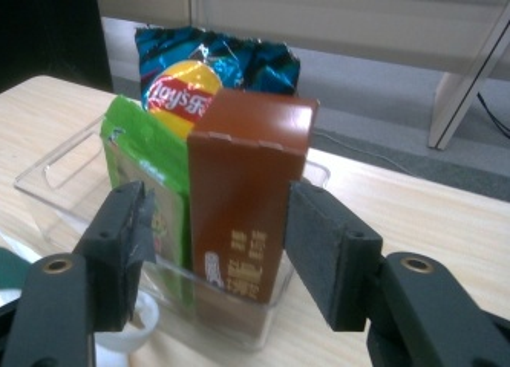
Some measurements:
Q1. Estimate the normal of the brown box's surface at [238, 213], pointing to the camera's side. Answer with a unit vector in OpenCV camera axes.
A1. x=-0.21, y=0.65, z=-0.74

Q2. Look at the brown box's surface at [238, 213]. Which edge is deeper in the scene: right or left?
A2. The left edge

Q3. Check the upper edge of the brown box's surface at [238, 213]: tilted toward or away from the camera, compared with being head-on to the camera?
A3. Toward

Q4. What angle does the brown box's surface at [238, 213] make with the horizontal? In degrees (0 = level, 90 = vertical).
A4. 89 deg

